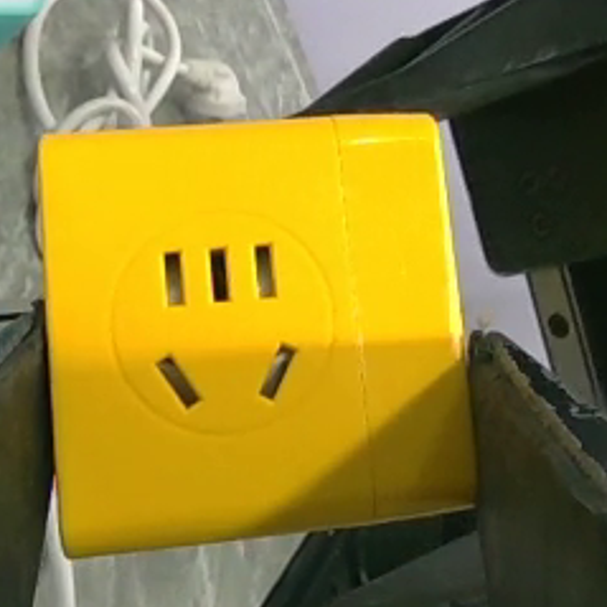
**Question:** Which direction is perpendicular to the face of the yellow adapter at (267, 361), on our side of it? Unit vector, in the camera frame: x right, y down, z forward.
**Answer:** (0.06, 0.07, -1.00)

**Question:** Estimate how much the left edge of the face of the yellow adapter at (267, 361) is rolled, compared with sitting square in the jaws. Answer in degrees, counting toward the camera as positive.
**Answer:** 5

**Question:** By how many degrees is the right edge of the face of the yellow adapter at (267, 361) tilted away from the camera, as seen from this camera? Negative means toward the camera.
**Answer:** 1

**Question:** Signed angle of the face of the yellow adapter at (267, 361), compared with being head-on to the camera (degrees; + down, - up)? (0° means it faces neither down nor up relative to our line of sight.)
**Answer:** 8

